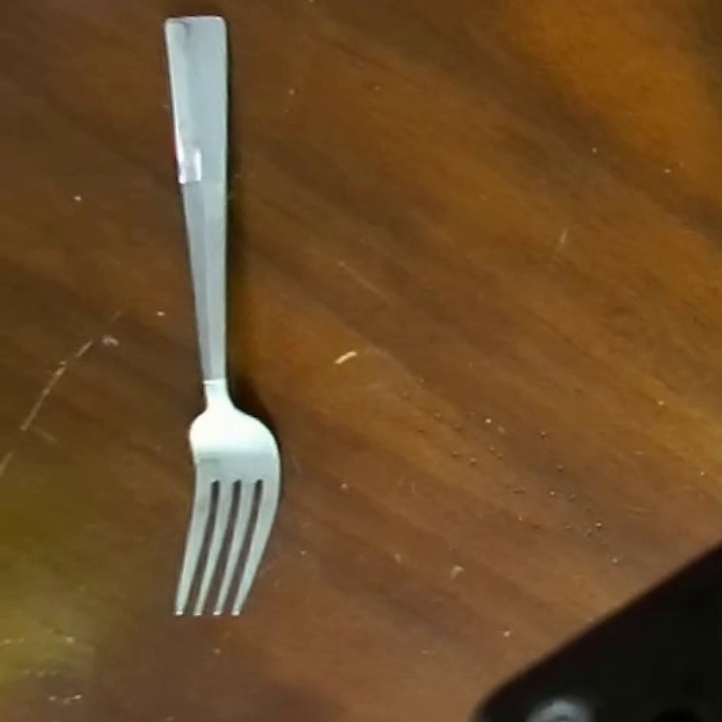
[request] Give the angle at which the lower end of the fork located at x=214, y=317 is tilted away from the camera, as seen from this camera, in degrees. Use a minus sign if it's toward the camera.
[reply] 5
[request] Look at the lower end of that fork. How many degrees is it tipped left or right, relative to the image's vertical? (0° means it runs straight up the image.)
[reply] right by 5 degrees
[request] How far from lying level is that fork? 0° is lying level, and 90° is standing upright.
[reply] 0 degrees
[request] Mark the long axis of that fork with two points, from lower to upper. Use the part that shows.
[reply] x=238, y=614 and x=189, y=14
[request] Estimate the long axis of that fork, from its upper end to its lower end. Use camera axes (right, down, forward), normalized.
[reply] [0.07, 0.99, 0.13]
